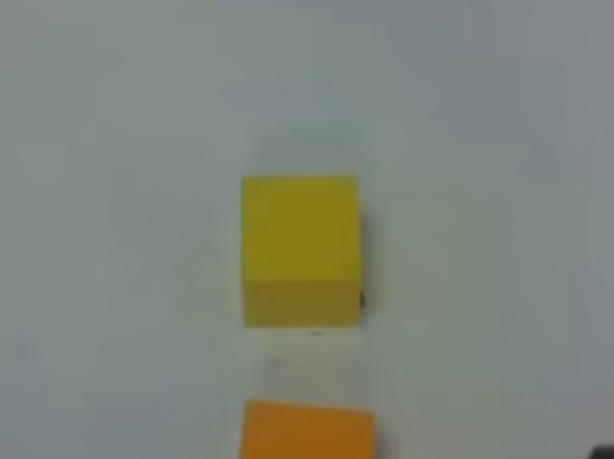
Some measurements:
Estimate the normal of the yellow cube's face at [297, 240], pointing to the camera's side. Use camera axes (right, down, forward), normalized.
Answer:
(0.03, -0.46, -0.88)
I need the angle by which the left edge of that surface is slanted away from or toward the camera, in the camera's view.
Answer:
2 degrees toward.
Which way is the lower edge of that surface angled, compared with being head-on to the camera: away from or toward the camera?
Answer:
Toward.
